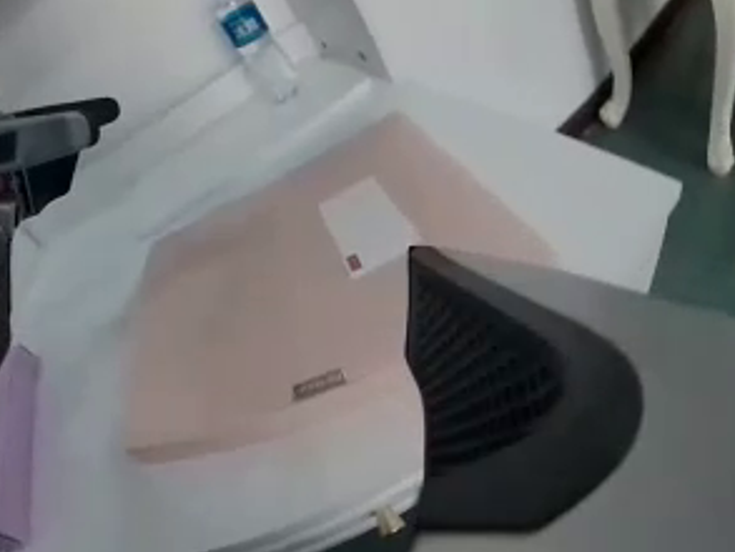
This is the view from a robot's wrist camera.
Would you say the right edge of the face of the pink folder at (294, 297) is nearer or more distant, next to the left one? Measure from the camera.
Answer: nearer
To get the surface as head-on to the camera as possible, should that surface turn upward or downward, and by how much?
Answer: turn it downward by 31 deg
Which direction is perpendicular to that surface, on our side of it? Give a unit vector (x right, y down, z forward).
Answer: (-0.33, -0.48, -0.81)
